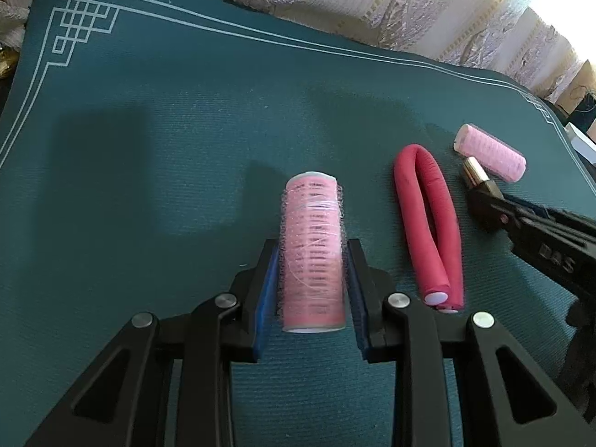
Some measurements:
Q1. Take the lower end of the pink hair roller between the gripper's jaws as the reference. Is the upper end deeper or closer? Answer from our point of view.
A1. Deeper

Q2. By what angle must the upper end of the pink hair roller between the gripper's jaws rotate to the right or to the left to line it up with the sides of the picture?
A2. Turn it to the right by 2 deg

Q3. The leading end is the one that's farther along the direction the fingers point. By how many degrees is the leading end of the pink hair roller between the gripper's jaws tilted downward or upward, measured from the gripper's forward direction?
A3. Upward by 42 deg

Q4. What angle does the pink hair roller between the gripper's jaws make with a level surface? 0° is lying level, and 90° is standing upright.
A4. 6 deg

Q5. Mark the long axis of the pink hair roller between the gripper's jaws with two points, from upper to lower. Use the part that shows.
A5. (309, 171) and (314, 332)

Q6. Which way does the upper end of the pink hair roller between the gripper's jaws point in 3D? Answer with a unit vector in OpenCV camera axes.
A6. [-0.01, -0.92, 0.39]

